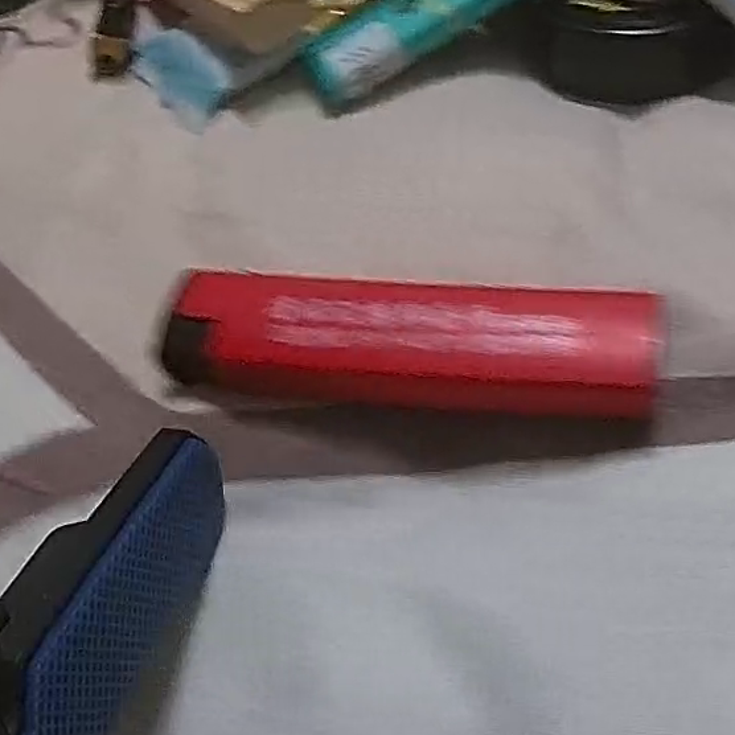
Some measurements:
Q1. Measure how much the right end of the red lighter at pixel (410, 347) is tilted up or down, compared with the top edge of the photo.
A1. Down by 5°.

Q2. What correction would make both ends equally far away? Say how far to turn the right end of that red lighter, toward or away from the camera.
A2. Turn it away from the camera by 16°.

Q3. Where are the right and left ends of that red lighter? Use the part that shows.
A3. (663, 365) and (160, 319)

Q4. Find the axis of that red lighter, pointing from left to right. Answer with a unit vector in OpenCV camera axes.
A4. (0.95, 0.09, -0.30)

